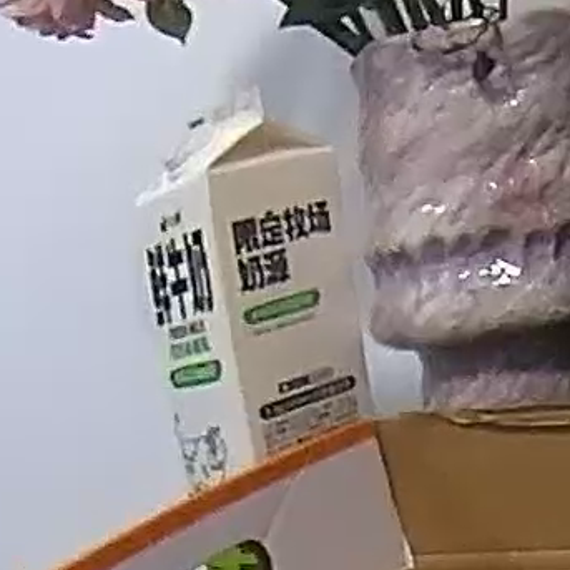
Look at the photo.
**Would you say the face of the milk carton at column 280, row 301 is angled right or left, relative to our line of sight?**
Right.

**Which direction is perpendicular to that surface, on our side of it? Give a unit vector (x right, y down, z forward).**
[0.53, -0.11, -0.84]

